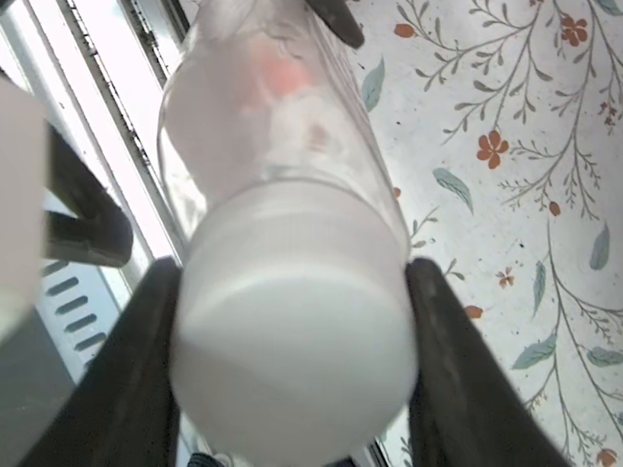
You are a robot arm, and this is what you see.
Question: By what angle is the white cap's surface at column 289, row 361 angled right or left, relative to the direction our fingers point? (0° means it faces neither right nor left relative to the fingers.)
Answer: 1 deg right

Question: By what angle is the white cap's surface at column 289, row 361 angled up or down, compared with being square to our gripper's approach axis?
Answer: 16 deg up

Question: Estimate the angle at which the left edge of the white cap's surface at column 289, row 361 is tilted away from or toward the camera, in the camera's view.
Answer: 1 deg toward the camera

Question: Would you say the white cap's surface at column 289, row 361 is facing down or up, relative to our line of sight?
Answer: down

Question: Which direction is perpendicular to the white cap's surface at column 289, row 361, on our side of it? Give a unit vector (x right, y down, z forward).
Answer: (0.04, 0.55, -0.83)

